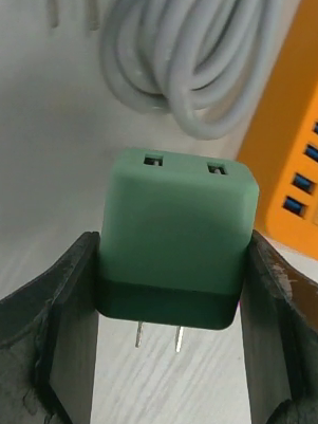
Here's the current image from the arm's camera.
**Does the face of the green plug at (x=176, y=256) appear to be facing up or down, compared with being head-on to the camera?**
down

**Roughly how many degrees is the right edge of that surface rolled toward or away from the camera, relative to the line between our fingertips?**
away from the camera by 1°

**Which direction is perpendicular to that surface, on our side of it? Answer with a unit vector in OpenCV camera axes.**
[-0.01, 0.37, -0.93]

